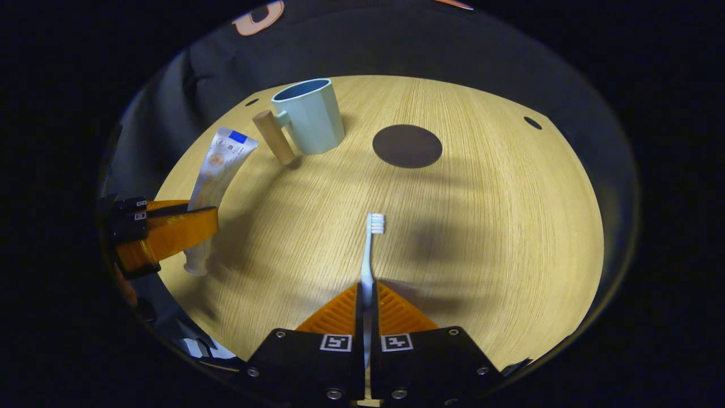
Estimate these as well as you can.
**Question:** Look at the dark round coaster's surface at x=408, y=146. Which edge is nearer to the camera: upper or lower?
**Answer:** the lower edge

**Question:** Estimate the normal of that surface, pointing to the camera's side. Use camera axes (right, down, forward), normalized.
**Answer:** x=-0.11, y=-0.47, z=-0.88

